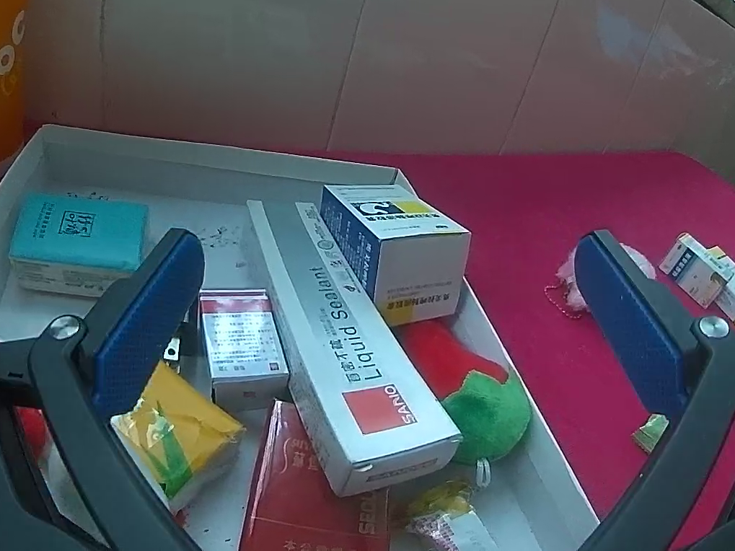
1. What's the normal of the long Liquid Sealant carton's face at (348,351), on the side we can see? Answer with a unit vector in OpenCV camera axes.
(0.23, -0.79, -0.57)
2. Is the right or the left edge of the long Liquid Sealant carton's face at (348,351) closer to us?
The left edge
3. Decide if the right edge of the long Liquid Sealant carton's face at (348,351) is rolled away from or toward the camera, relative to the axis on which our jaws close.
Away from the camera
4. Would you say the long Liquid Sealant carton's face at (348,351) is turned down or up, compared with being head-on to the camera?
Up
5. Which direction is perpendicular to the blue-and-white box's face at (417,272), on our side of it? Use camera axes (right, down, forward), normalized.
(0.39, 0.45, -0.80)
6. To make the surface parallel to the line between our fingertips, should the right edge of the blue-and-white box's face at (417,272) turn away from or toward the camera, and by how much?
Turn it 25 degrees toward the camera
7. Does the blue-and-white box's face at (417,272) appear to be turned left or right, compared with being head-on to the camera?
Right
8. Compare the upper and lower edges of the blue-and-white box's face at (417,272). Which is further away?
The lower edge
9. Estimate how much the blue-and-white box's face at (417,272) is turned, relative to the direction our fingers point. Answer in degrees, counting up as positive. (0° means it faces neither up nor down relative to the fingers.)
8
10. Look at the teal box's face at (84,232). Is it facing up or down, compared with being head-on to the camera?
Up
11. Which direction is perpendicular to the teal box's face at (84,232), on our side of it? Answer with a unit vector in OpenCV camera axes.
(0.27, -0.64, -0.72)
